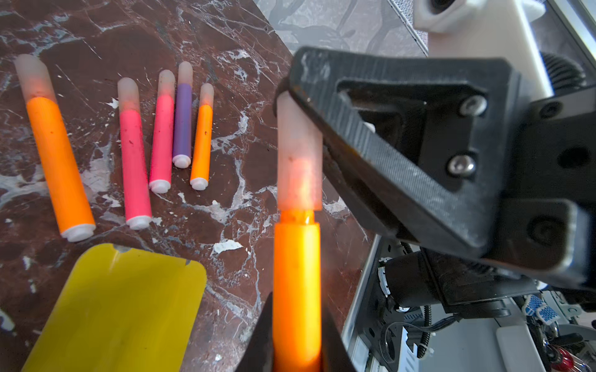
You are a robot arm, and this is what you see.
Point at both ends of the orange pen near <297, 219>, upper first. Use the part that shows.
<298, 91> and <296, 371>

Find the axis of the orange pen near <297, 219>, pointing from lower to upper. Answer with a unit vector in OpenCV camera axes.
[0.01, -0.99, 0.16]

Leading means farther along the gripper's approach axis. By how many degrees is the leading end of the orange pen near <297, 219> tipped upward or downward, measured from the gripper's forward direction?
54° upward

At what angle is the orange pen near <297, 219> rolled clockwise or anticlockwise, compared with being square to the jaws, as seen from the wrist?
1° clockwise

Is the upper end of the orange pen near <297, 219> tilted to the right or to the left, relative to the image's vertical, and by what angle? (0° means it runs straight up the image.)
1° to the right

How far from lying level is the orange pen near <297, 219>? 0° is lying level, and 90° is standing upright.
21°

